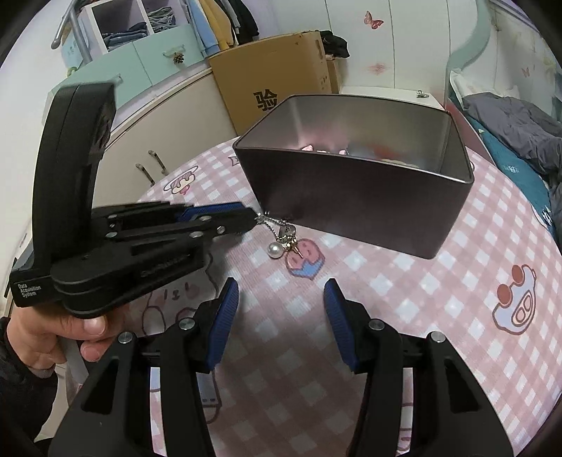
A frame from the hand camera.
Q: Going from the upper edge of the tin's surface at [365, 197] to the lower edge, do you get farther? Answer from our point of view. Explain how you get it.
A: Normal (right, down, forward): (-0.45, 0.76, -0.46)
Result: yes
